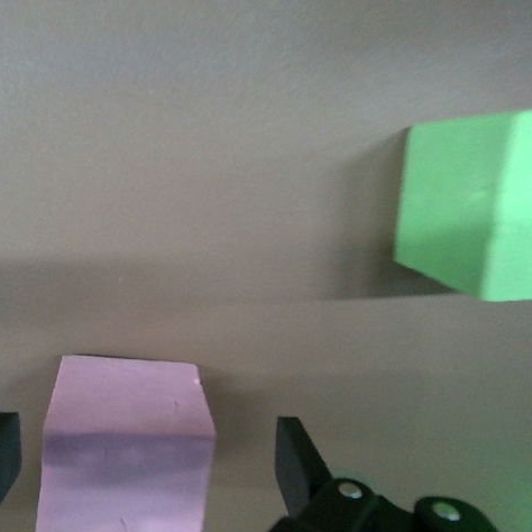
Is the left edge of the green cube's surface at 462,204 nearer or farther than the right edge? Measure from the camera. Farther
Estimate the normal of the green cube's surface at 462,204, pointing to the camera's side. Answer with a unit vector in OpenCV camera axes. [-0.98, 0.00, -0.22]
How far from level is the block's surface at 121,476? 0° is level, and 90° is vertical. 2°
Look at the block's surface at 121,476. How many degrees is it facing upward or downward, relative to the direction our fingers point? 9° downward
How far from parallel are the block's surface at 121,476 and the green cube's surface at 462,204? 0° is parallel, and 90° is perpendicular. 90°
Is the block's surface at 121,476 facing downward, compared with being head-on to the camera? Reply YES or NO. YES
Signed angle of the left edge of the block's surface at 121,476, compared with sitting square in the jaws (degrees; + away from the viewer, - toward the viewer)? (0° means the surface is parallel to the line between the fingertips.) -1
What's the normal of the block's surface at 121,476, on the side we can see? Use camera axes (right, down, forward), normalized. [0.22, 0.22, -0.95]
